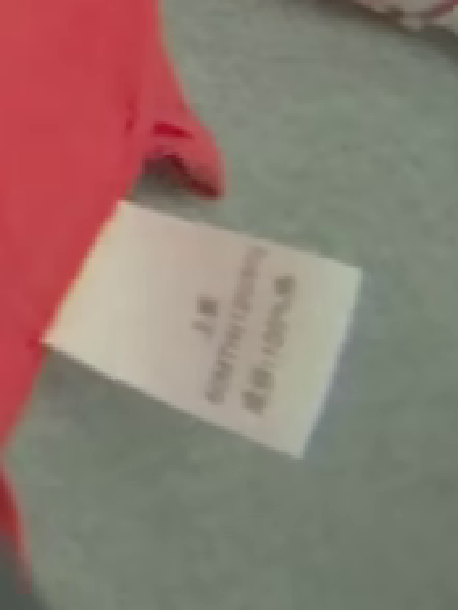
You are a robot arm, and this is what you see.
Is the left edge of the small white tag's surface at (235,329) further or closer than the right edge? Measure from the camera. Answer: further
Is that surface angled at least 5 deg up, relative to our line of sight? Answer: yep
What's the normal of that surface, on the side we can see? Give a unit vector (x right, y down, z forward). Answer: x=-0.31, y=-0.27, z=-0.91
